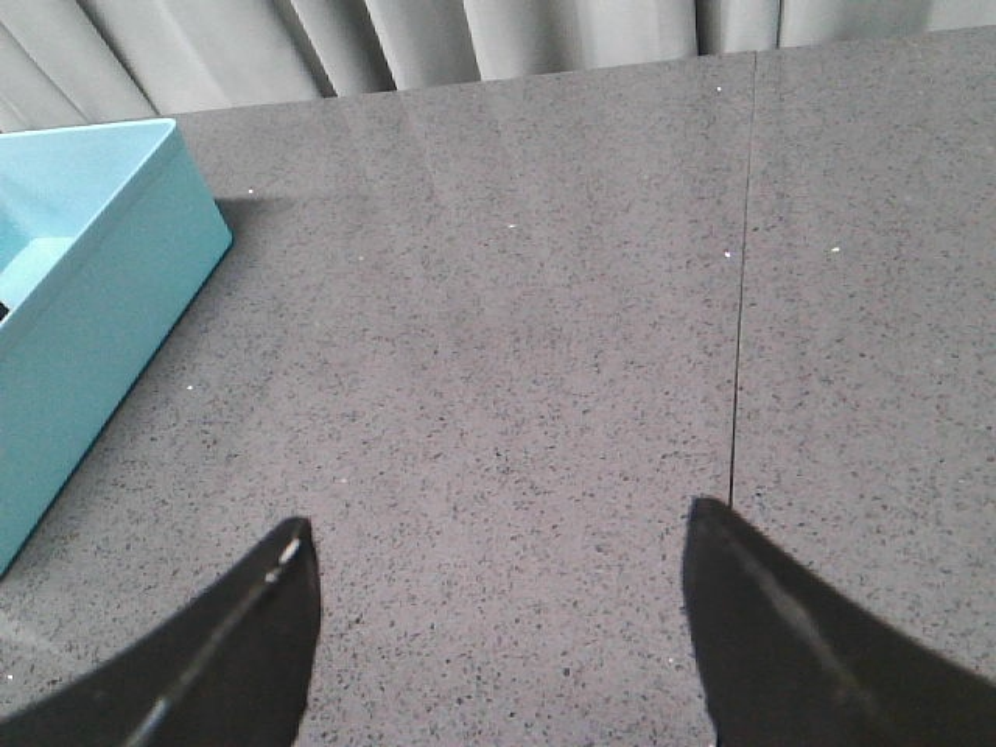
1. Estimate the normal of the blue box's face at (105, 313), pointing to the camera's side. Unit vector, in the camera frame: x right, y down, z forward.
x=0.96, y=0.10, z=-0.28
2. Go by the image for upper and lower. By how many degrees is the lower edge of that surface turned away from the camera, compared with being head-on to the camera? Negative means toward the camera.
6
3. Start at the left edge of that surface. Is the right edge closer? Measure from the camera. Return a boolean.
False
